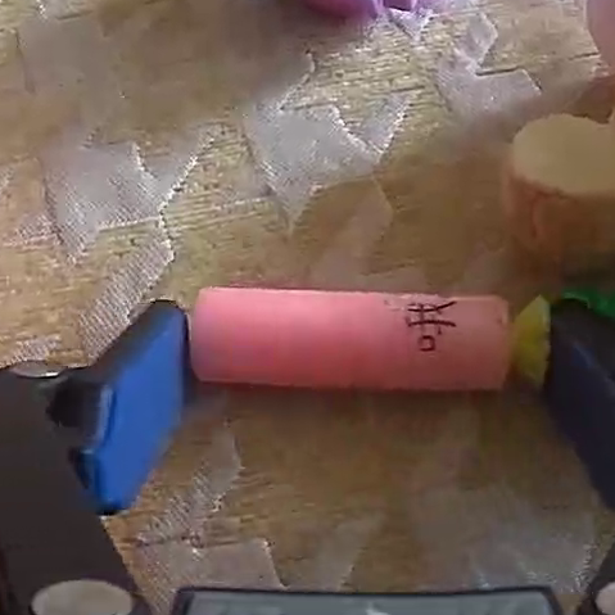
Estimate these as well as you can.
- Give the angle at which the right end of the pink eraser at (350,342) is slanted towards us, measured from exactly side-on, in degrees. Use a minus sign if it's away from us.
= 3
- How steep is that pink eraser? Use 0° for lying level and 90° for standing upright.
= 1 degree
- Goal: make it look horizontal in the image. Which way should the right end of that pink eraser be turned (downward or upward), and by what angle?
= turn it upward by 1 degree
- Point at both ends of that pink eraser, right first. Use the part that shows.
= (510,342) and (189,337)
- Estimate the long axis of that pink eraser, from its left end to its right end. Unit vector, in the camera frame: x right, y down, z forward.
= [1.00, 0.02, -0.09]
